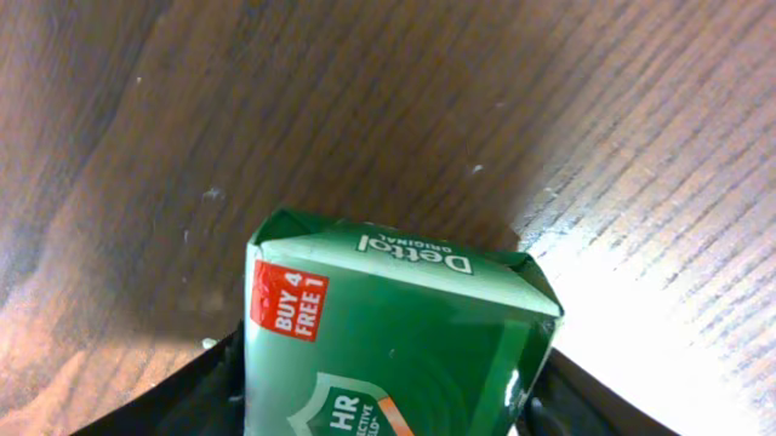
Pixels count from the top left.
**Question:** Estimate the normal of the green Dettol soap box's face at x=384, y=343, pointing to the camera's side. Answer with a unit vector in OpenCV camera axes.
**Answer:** x=-0.02, y=0.24, z=-0.97

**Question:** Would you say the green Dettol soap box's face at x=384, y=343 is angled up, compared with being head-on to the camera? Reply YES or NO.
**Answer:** NO

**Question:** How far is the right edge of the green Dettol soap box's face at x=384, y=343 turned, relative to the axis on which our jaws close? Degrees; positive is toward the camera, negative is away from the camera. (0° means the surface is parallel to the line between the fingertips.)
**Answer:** 1

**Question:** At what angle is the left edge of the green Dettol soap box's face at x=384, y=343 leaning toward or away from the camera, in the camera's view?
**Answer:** Away by 2 deg

